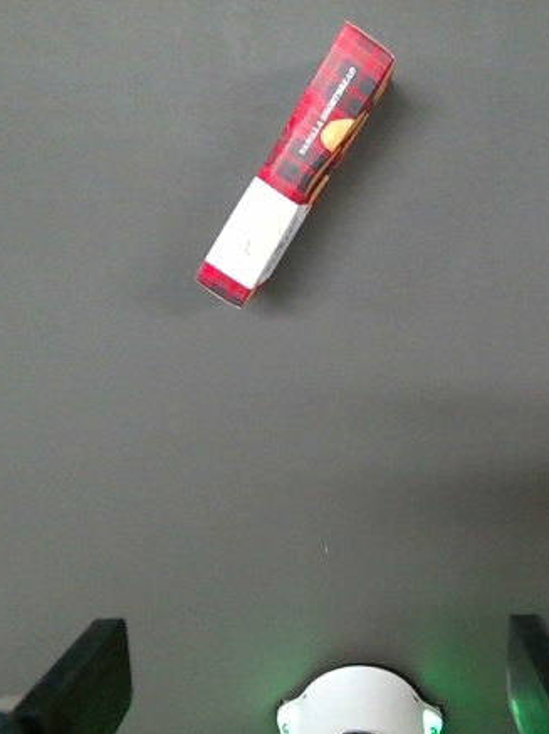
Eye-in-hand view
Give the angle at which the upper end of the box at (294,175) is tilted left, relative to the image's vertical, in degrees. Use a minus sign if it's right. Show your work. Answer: Ends: upper (378,43); lower (218,295)
Result: -32
